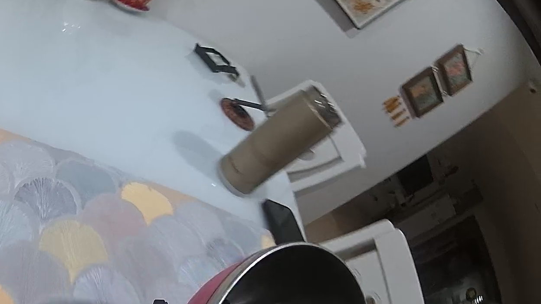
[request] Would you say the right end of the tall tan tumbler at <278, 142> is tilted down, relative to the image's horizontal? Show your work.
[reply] Ends: right <329, 101>; left <226, 185>
Result: no
